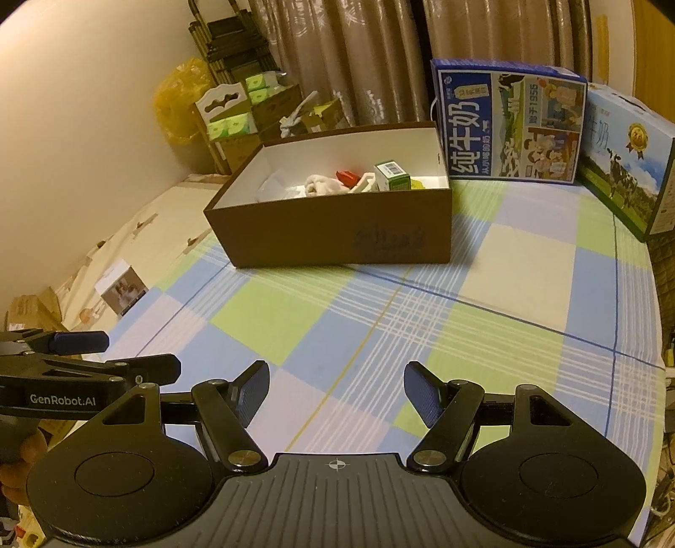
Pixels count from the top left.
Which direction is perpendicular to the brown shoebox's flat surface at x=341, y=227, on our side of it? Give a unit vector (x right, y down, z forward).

(-0.18, 0.73, -0.66)

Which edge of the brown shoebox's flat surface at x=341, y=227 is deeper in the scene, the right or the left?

left

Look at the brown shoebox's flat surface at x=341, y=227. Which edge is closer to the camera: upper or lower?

upper

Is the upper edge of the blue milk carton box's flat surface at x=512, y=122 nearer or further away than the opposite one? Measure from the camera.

nearer

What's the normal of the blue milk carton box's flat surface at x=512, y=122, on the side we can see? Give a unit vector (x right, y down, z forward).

(-0.21, 0.73, -0.65)

